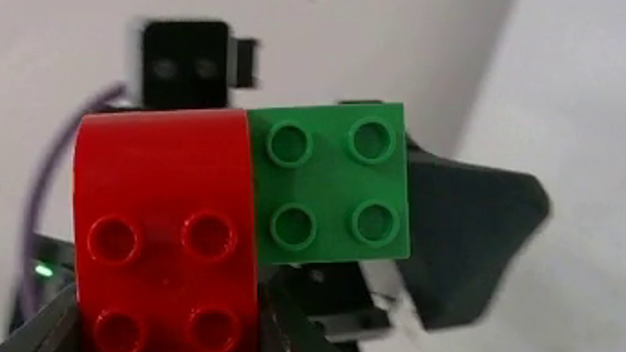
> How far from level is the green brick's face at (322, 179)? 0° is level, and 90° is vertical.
84°.
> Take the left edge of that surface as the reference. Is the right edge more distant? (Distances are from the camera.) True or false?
True.
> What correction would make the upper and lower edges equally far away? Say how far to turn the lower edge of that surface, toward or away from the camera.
Turn it 3° away from the camera.
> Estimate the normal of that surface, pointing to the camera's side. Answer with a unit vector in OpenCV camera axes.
[0.16, -0.06, -0.99]
